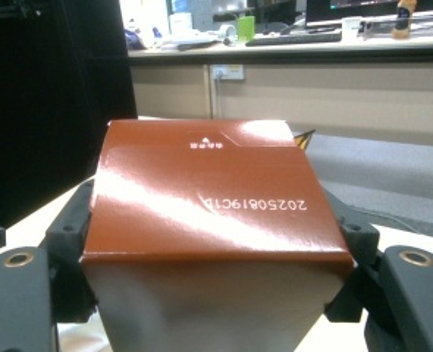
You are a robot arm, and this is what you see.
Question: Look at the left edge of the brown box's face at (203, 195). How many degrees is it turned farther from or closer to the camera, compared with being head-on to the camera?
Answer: Closer to the camera by 6°.

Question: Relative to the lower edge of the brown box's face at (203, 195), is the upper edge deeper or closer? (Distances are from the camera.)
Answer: Deeper.

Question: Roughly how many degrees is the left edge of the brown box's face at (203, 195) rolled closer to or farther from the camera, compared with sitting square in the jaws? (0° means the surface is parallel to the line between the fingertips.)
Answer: Farther from the camera by 1°.

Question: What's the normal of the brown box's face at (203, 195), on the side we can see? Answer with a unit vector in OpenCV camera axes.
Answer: (0.10, -0.73, -0.68)

